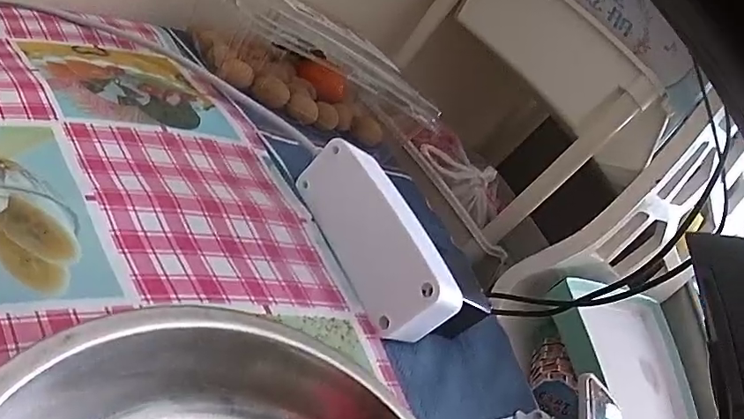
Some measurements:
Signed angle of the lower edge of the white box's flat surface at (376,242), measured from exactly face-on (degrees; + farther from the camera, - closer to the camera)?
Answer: -14
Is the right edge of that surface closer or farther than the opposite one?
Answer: closer
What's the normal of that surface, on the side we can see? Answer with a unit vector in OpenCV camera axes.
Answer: [-0.57, -0.24, -0.79]
